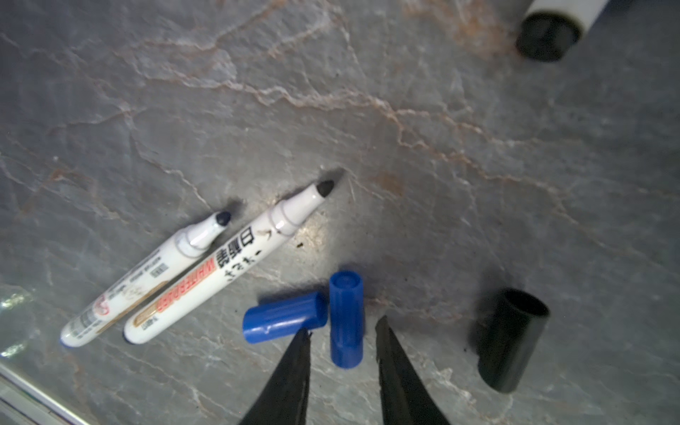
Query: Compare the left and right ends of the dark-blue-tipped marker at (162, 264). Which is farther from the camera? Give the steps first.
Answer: Ends: right (228, 211); left (63, 344)
Axis, left to right (right, down, forward): x=0.81, y=-0.52, z=-0.28
Result: the left end
